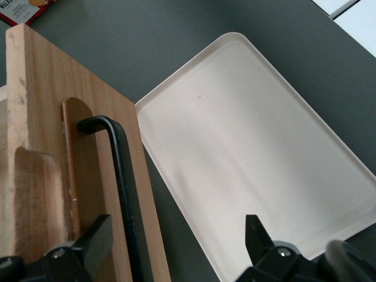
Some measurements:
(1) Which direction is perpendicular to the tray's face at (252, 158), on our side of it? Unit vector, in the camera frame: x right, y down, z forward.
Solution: (-0.32, -0.20, -0.93)
